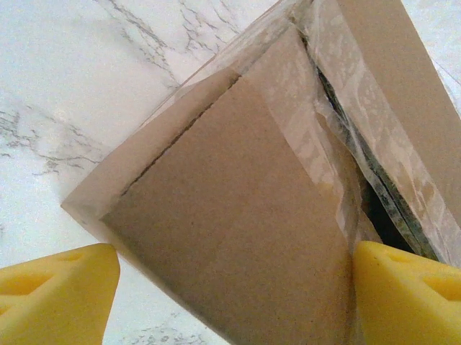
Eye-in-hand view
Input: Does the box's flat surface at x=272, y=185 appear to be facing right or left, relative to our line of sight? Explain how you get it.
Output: Normal (right, down, forward): [0.44, -0.04, -0.90]
Result: Right.
